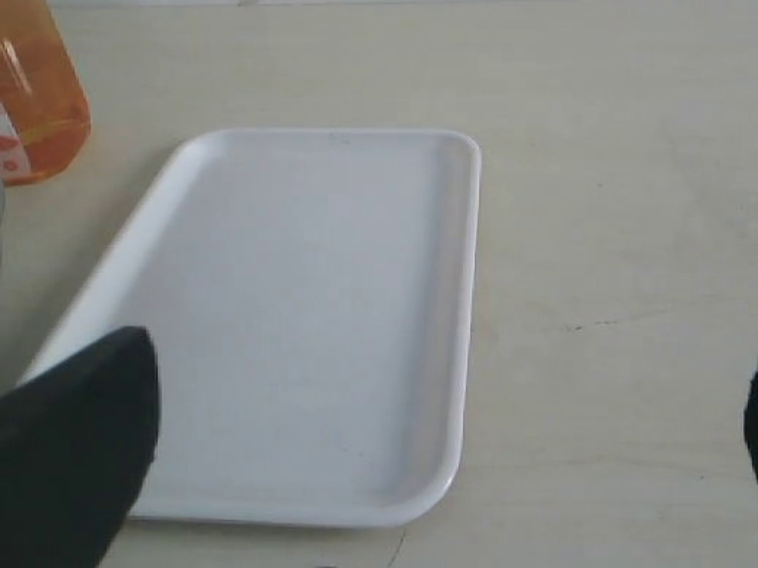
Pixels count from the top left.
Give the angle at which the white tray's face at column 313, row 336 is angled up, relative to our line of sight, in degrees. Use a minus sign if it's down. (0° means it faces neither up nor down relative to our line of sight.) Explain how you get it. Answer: Normal (right, down, forward): [-0.11, -0.71, -0.70]
Result: 42
